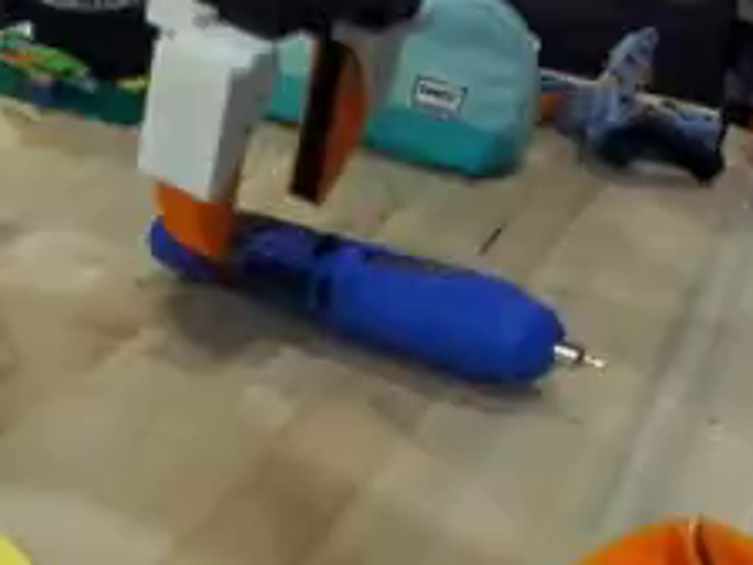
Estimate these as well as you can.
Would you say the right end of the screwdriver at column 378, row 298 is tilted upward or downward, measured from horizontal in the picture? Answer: Downward.
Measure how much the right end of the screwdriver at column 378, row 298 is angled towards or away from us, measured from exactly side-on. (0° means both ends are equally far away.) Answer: 24 degrees towards us.
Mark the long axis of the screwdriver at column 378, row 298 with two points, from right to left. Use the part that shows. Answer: column 598, row 369 and column 152, row 225
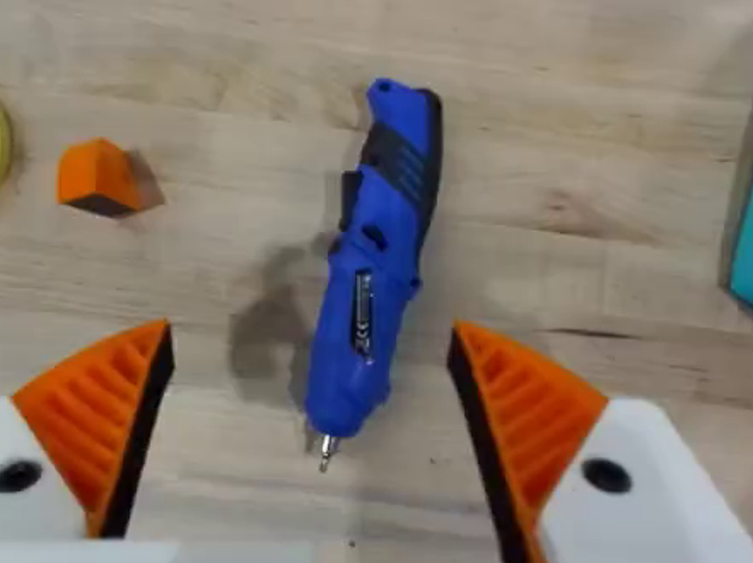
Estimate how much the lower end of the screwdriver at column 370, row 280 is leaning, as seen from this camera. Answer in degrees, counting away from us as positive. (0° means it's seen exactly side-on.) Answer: -4
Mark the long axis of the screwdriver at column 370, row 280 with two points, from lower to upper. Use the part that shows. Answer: column 325, row 470 and column 417, row 84
